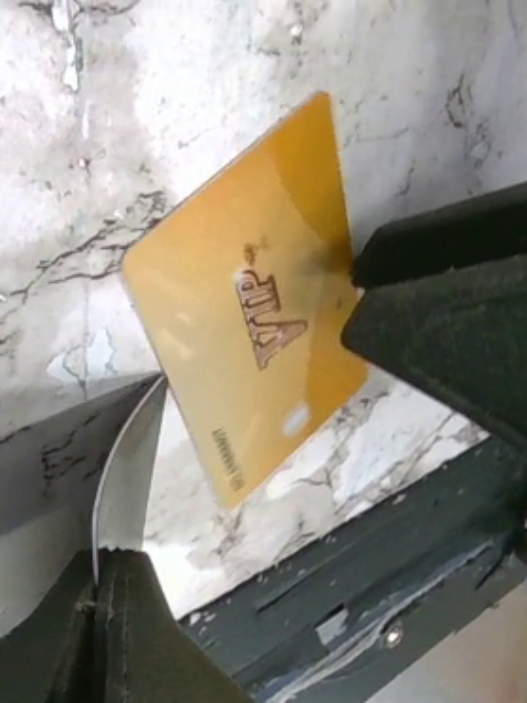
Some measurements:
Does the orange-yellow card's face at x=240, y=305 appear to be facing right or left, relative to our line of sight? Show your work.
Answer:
Normal (right, down, forward): (0.71, 0.42, -0.57)
Result: right
